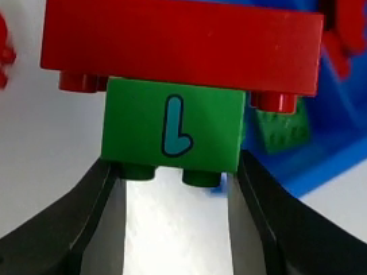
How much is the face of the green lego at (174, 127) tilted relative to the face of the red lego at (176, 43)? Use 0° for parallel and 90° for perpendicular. 4 degrees
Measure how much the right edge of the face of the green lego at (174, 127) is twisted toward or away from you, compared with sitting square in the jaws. 0 degrees
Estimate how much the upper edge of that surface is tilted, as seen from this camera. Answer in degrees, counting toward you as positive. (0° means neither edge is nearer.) 8
